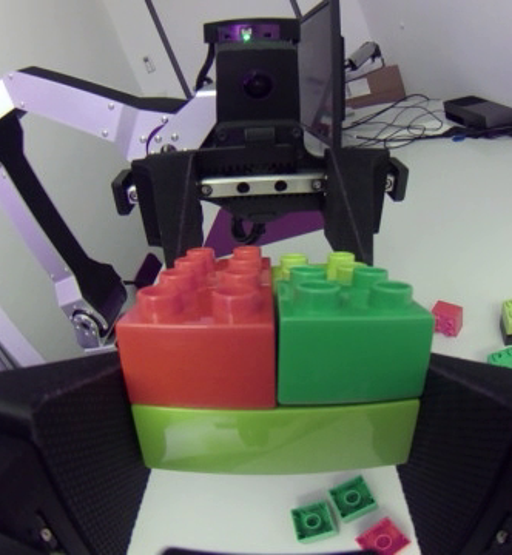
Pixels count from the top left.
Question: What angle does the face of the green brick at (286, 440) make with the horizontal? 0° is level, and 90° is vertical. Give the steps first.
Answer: Normal (right, down, forward): (-0.04, 0.19, -0.98)
Up: (-0.37, -0.76, -0.54)
Result: 67 degrees

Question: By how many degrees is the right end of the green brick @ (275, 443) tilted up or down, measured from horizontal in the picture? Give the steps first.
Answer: Ends: right (421, 431); left (130, 435)
Result: Up by 1 degree

